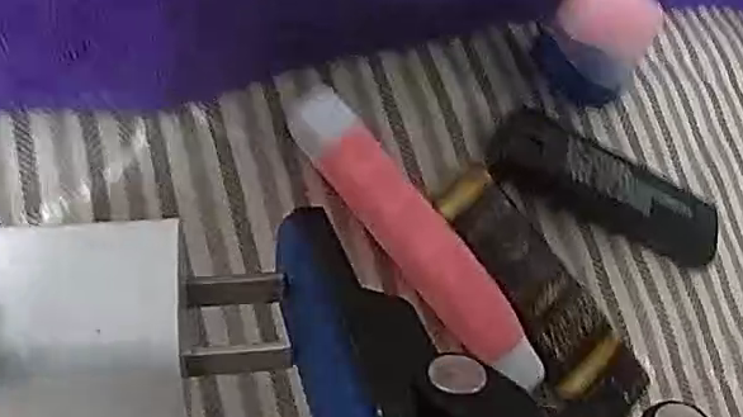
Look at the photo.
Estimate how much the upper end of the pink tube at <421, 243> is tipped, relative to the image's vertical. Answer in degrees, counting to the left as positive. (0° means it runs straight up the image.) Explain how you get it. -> Ends: upper <300, 100>; lower <537, 387>
Result: 40
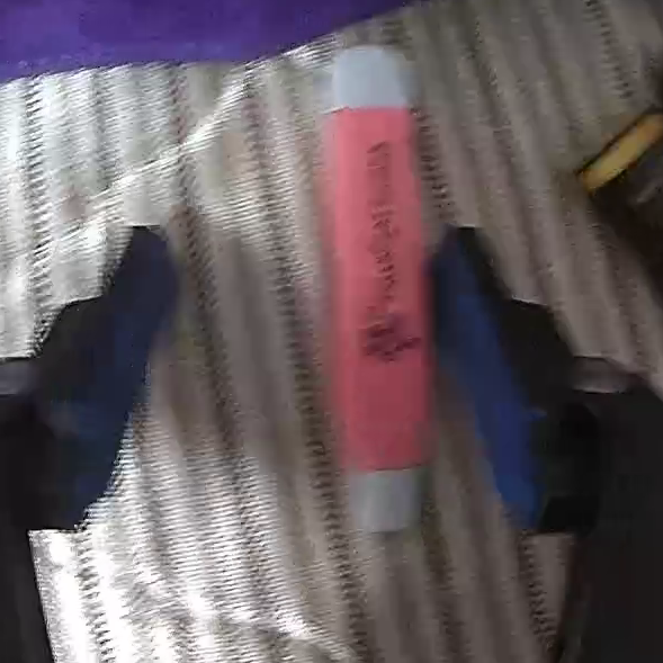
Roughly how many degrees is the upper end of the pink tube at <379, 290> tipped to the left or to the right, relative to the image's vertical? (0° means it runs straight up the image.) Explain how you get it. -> Ends: upper <367, 45>; lower <384, 532>
Result: to the left by 2°
